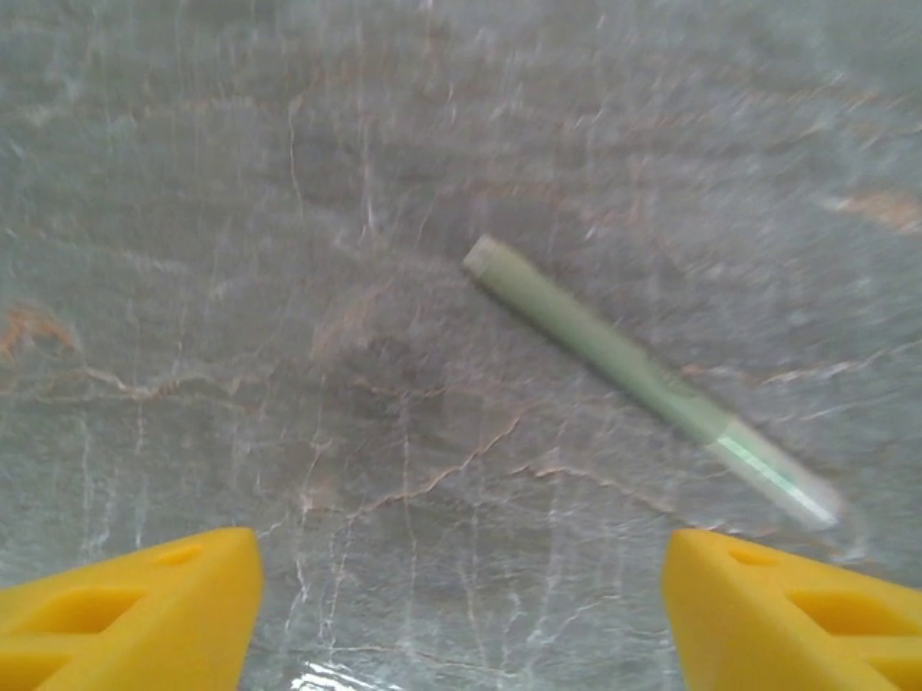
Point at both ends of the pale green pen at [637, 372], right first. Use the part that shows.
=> [837, 523] and [472, 248]
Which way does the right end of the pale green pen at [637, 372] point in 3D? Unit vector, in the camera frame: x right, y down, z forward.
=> (0.80, 0.59, 0.11)
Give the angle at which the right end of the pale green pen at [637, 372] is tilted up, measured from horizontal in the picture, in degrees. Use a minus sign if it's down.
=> -37
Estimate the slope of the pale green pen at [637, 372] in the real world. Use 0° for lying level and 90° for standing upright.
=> 3 degrees.
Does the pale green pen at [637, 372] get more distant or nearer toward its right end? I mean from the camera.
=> More distant.
